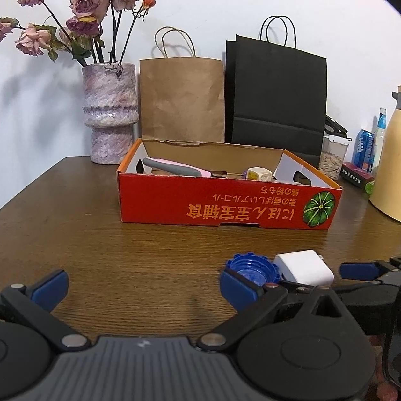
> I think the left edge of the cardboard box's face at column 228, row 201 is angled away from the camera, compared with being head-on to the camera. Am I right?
No.
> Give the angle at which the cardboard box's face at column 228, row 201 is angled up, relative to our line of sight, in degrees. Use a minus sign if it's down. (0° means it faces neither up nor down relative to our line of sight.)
-29
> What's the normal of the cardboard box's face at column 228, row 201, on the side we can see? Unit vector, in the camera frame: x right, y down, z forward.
(0.11, 0.48, -0.87)
